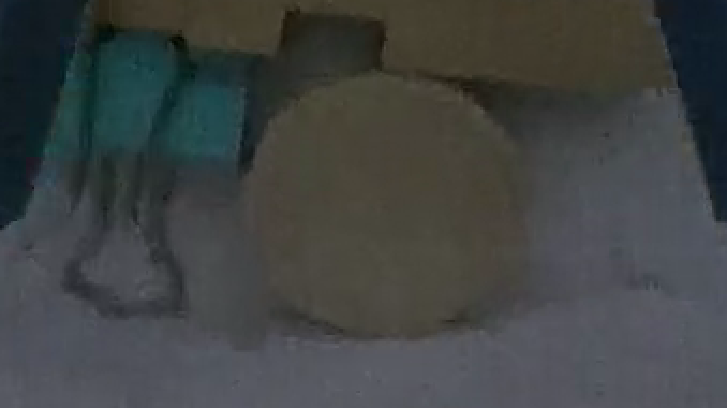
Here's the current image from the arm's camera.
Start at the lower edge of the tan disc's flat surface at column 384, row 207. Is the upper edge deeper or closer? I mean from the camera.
Closer
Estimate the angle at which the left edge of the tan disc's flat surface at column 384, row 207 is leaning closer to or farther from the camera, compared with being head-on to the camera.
Closer to the camera by 4 degrees
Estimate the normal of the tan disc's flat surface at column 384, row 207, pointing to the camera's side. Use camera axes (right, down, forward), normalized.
x=0.04, y=0.23, z=-0.97
